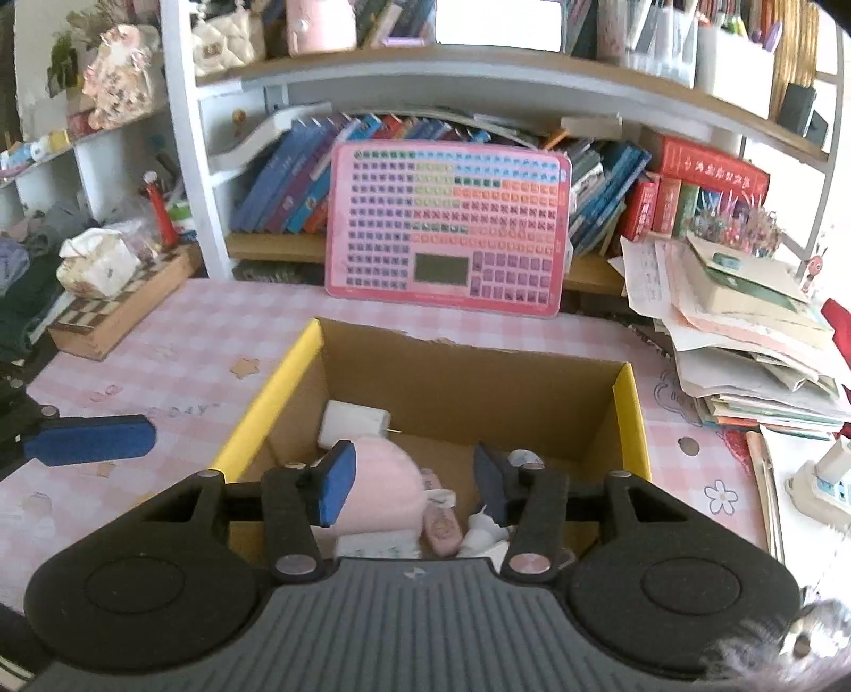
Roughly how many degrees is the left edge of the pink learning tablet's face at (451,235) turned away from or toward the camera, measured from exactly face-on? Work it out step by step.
Normal (right, down, forward): x=-0.14, y=0.25, z=-0.96
Result: Away from the camera by 5 degrees.
